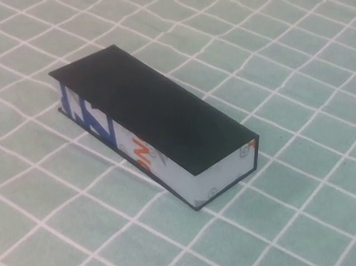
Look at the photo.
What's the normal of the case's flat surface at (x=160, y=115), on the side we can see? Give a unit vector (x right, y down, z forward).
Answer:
x=-0.03, y=-0.77, z=-0.64
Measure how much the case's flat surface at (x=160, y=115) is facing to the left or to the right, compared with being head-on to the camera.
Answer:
Left by 4°.
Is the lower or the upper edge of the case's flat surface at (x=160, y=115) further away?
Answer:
Upper.
